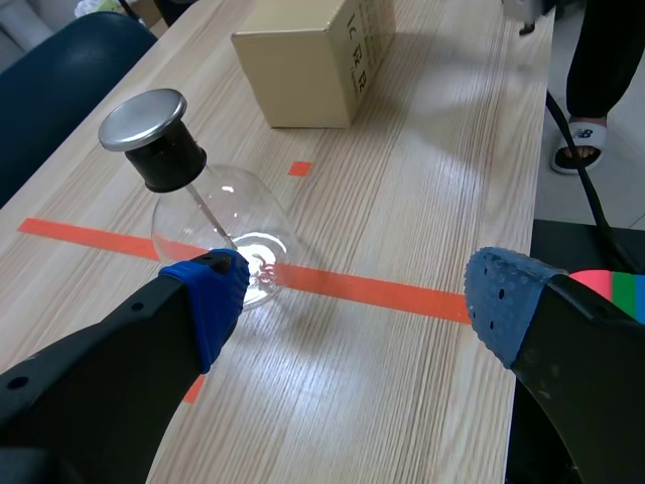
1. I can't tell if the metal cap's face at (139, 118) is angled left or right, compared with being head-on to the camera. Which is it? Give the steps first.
Normal (right, down, forward): [-0.21, -0.58, -0.78]
Result: left
